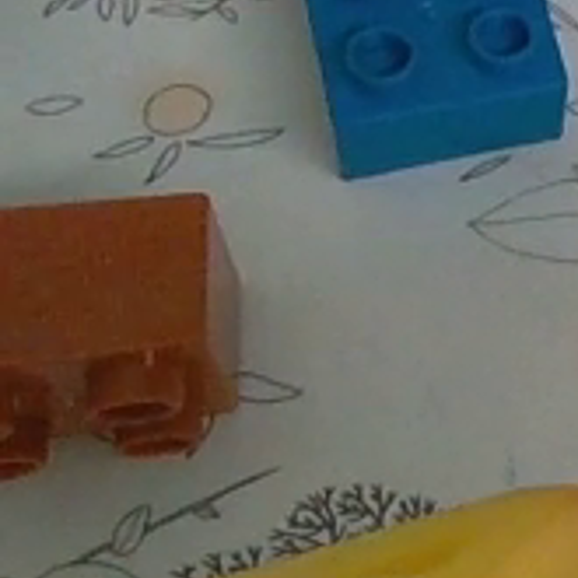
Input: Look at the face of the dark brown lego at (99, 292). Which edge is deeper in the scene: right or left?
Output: left
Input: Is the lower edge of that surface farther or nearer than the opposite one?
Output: nearer
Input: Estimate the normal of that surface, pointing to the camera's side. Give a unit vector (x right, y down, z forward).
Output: [-0.09, -0.36, -0.93]
